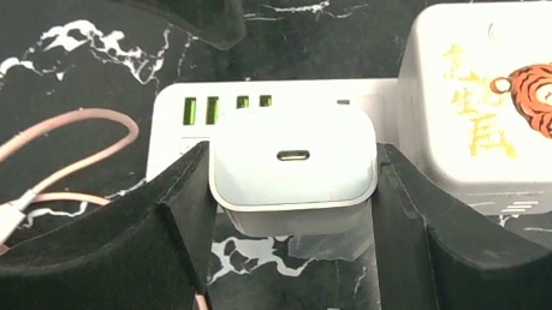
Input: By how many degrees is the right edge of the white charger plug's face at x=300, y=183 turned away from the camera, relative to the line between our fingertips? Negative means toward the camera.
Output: 2
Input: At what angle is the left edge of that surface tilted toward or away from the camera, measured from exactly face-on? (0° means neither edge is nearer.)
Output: 0°
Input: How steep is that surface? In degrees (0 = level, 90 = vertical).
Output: 5°
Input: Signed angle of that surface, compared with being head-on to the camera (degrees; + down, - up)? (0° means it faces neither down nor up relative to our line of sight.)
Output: -13
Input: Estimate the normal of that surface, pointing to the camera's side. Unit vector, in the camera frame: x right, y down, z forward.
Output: [-0.04, -0.28, -0.96]
